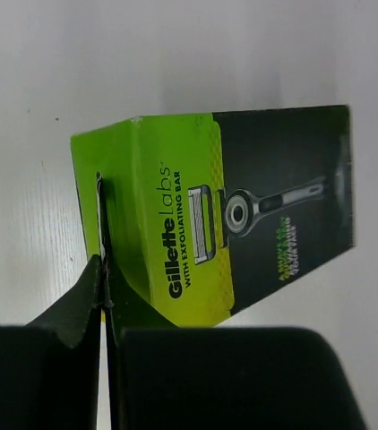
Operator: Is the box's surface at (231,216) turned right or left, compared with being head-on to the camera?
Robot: Right.
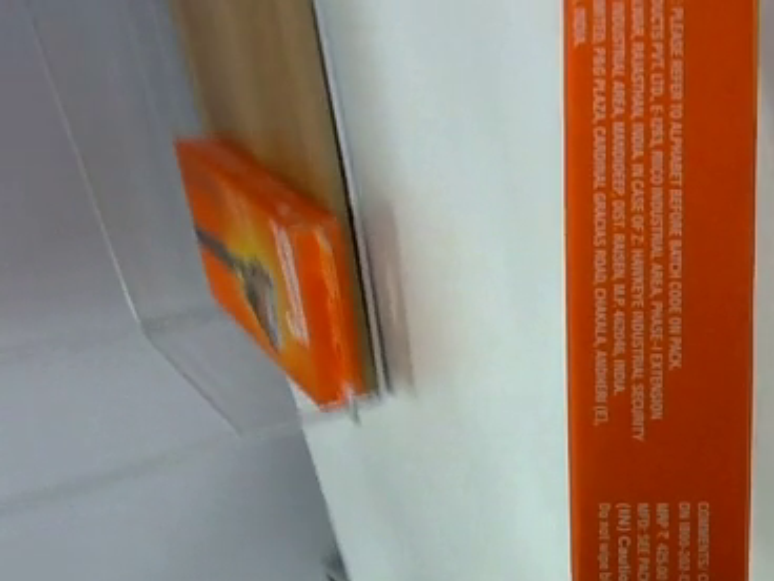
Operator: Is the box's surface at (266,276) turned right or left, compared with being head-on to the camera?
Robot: Left.
